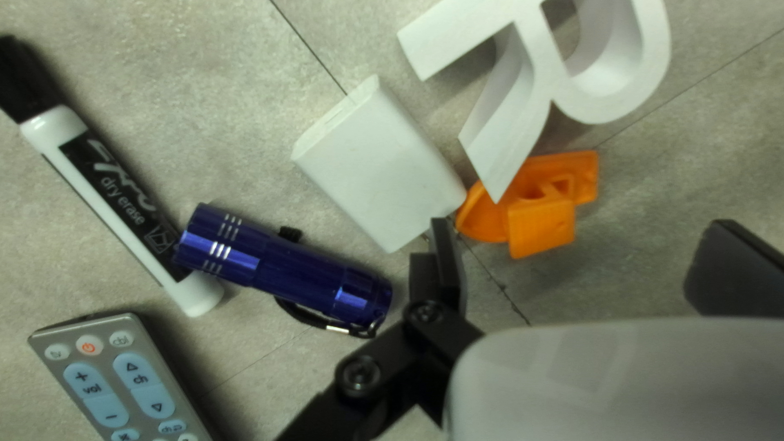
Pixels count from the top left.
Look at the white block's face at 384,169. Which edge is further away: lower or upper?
lower
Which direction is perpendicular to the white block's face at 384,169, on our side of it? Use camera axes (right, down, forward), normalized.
(0.08, 0.51, -0.86)
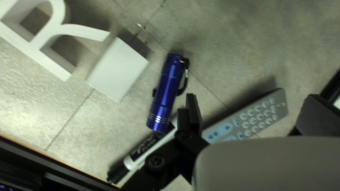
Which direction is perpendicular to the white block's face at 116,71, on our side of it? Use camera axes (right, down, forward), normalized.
(0.35, 0.26, -0.90)
